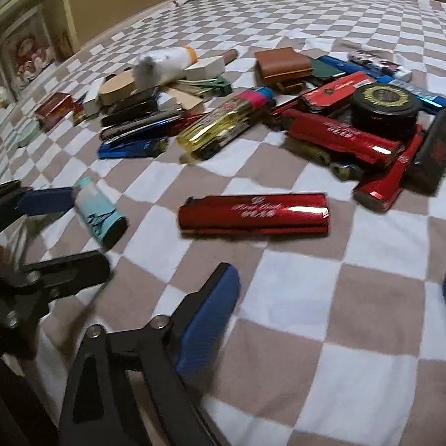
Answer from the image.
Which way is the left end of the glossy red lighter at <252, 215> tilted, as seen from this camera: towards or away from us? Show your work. Ends: left <177, 218>; right <328, 211>
Axis, right to left (right, down, forward): (-0.94, 0.04, 0.33)
Result: Away
